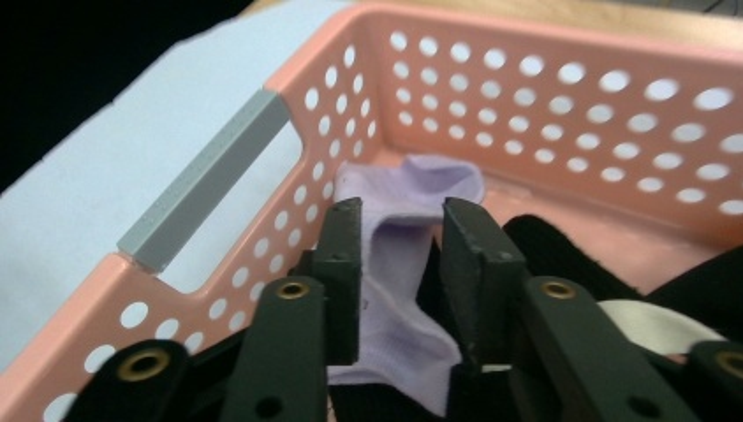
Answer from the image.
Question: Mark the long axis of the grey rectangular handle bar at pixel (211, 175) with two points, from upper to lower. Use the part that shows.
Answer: (279, 96) and (136, 261)

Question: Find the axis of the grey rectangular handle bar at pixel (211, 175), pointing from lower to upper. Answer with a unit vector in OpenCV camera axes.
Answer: x=0.50, y=-0.78, z=0.37

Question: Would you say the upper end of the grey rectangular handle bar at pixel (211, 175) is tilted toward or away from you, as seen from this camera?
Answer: away

